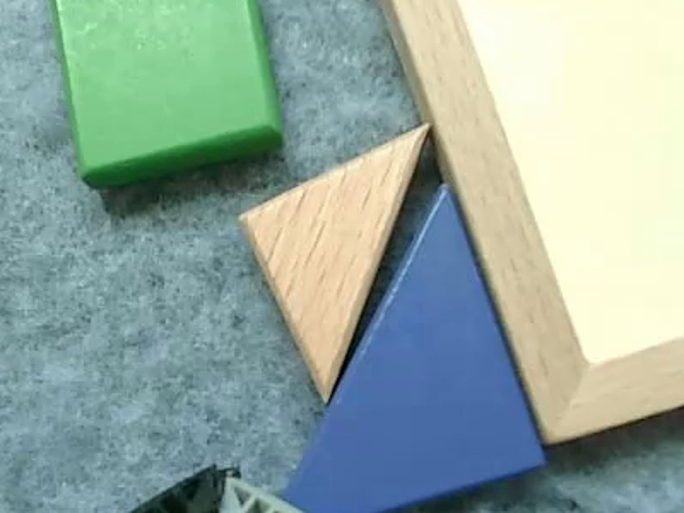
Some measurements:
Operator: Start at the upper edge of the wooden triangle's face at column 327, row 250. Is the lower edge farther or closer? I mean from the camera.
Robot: Closer
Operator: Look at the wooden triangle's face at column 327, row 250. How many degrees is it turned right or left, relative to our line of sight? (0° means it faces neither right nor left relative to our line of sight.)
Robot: 1 degree left
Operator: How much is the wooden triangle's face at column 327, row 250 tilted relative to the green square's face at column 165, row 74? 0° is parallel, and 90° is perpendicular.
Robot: 2 degrees
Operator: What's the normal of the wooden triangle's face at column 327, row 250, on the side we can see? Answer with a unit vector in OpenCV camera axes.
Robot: [0.01, -0.25, -0.97]
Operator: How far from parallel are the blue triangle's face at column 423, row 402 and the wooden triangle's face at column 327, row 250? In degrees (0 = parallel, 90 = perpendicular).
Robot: 1 degree
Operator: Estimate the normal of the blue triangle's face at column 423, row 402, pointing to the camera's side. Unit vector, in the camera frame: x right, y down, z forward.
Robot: [0.01, -0.24, -0.97]
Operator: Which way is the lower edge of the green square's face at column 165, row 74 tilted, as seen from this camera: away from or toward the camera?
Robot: Toward
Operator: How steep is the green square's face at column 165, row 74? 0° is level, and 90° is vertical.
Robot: 0 degrees
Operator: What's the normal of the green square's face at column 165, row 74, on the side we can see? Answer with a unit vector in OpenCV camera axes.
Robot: [0.01, -0.22, -0.98]
